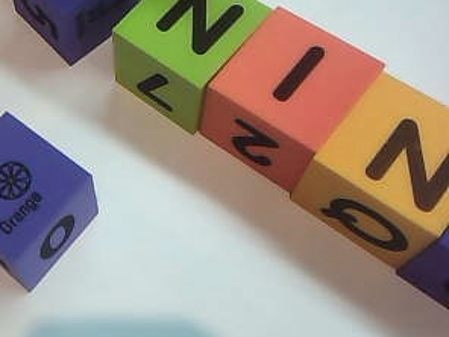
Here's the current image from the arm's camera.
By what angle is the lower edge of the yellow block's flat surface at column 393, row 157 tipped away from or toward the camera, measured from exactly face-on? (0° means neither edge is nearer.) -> toward the camera by 22 degrees
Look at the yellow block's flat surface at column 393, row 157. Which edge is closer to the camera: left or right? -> the left edge
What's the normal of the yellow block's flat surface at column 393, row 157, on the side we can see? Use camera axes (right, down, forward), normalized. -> [0.10, -0.35, -0.93]
